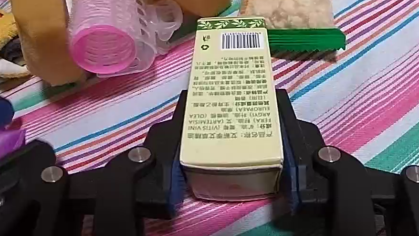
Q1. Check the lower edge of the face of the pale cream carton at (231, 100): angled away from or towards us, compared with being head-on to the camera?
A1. Towards.

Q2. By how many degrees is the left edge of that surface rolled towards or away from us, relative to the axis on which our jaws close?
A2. Away by 4 degrees.

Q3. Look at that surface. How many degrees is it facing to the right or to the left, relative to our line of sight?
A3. Left by 4 degrees.

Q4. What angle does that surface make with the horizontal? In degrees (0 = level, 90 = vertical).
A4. 10 degrees.

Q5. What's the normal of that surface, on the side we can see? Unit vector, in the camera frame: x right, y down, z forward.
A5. [-0.11, -0.55, -0.83]

